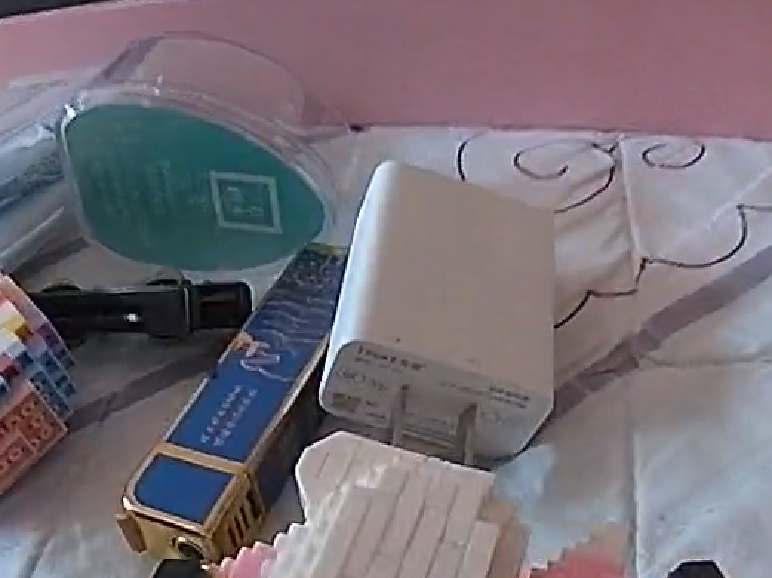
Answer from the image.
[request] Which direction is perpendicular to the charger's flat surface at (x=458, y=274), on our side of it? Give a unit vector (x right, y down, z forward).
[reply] x=0.29, y=-0.65, z=-0.70
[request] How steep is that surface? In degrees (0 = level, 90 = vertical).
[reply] 27°
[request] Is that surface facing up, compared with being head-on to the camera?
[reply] Yes
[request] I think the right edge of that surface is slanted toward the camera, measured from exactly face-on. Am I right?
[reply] No
